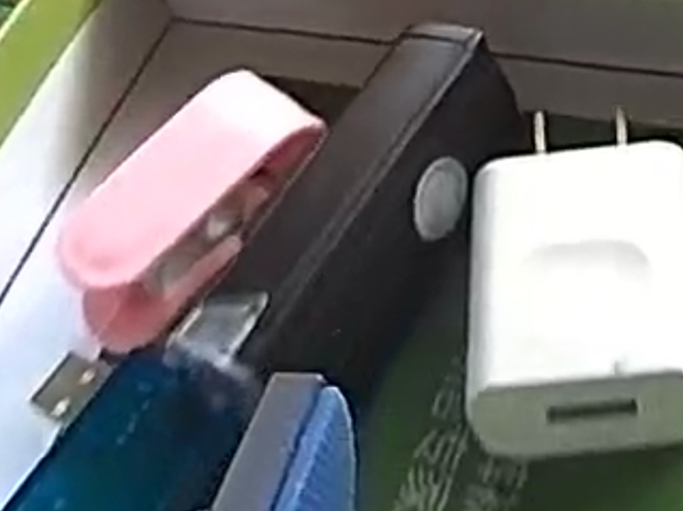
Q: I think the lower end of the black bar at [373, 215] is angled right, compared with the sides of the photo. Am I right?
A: Nope.
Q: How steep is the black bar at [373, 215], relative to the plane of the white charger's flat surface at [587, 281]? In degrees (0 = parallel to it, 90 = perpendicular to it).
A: 6°.
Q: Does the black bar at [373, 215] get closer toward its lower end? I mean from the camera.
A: Yep.
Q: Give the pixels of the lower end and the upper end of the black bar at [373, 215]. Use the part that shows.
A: [273, 398] and [475, 32]
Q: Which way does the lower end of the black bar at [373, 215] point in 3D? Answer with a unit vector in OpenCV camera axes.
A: (-0.46, 0.83, -0.31)
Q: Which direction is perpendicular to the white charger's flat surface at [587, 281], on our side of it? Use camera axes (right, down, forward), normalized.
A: (-0.26, -0.57, -0.78)
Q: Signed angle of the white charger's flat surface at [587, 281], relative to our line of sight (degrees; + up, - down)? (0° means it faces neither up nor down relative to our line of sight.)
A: 34
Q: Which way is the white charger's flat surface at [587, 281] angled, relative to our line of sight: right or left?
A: Left.
